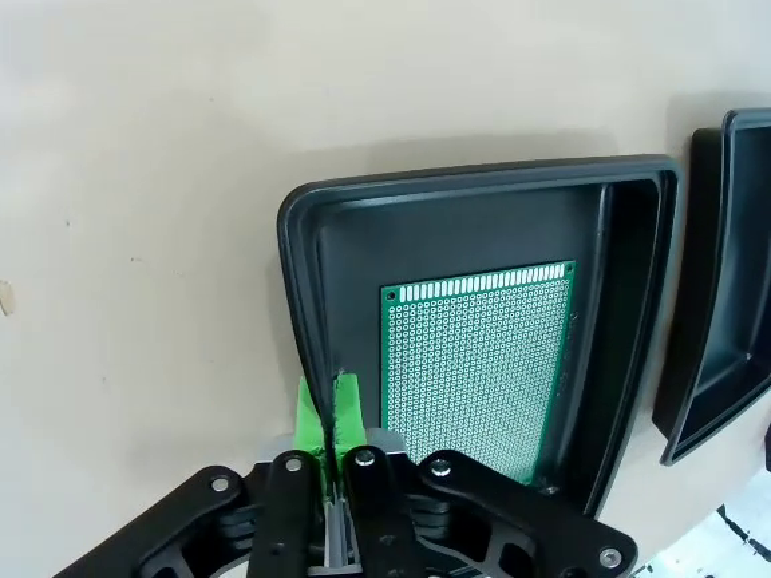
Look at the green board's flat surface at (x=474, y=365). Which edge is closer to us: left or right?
the left edge

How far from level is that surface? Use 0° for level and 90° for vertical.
2 degrees

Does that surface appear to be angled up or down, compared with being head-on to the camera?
down

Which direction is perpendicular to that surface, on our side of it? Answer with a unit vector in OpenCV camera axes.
[0.31, 0.40, -0.86]

